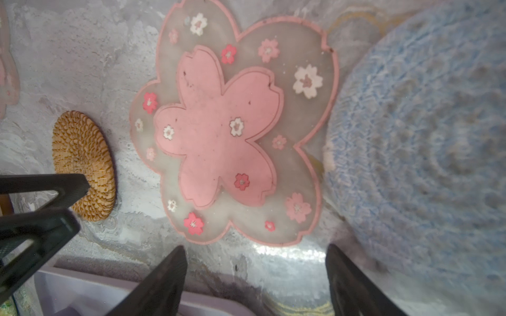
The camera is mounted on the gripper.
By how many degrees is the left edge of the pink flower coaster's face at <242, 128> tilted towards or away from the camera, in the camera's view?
26° away.
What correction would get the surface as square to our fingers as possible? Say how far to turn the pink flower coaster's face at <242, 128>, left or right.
Turn it 23° right.
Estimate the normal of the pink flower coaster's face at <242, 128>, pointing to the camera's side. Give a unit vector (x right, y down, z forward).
x=-0.39, y=0.17, z=-0.91
